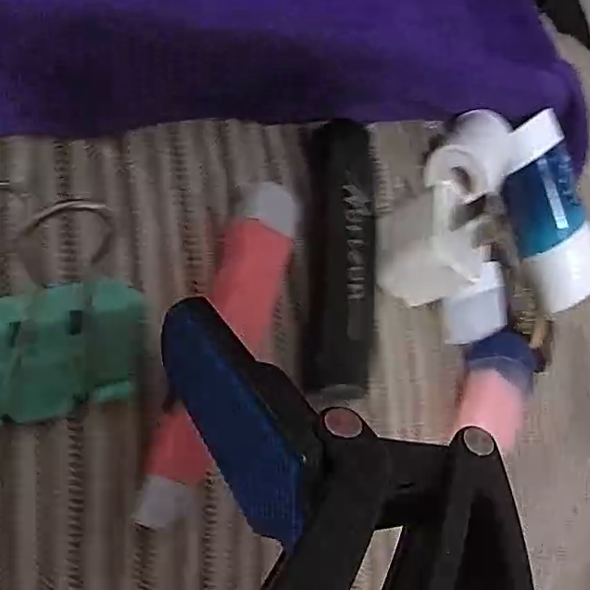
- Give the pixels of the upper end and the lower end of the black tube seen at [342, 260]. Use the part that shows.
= [337, 121] and [332, 399]
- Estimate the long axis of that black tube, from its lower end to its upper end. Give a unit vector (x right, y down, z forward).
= x=0.04, y=-0.95, z=0.32
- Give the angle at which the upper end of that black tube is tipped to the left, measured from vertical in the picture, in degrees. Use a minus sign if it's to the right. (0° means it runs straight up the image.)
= -1
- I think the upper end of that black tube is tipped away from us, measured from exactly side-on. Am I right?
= yes
